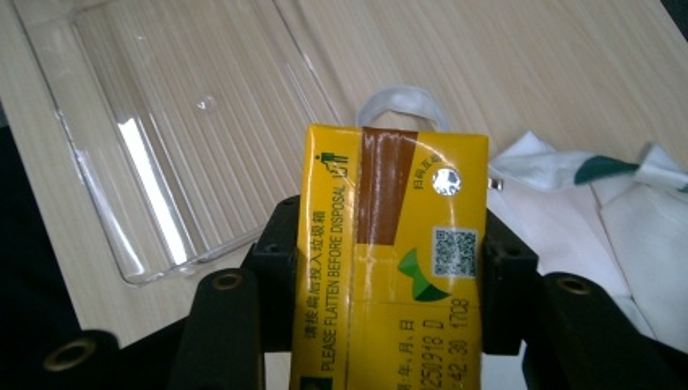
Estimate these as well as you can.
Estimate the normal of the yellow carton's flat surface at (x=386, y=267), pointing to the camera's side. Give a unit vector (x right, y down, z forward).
[-0.02, -0.08, -1.00]
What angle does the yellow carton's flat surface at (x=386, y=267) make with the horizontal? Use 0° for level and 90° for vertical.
7 degrees
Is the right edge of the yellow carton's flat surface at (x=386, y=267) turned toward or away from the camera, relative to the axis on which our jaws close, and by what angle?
1 degree toward
